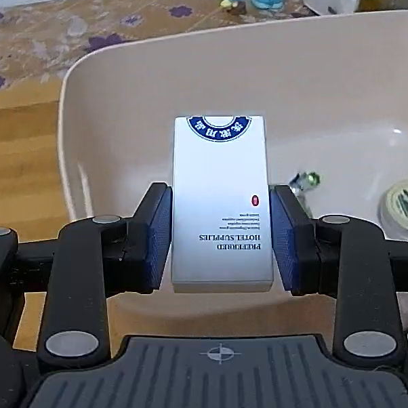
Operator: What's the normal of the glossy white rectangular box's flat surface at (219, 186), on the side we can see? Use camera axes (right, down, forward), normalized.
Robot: [-0.01, -0.37, -0.93]
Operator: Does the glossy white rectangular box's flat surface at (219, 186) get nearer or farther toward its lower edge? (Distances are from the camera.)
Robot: nearer
